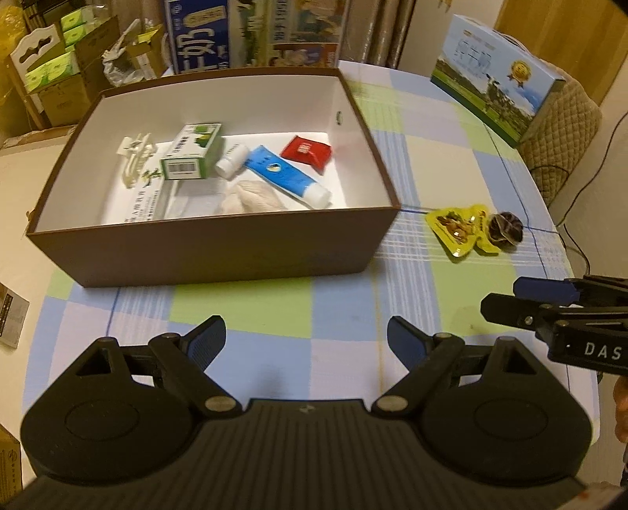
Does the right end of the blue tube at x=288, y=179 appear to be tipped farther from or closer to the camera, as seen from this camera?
closer to the camera
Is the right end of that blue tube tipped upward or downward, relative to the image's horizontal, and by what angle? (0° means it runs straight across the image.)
downward by 33 degrees
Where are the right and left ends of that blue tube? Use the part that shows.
x=327, y=204 and x=249, y=154
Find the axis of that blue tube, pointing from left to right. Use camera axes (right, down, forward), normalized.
(0.70, 0.57, -0.43)
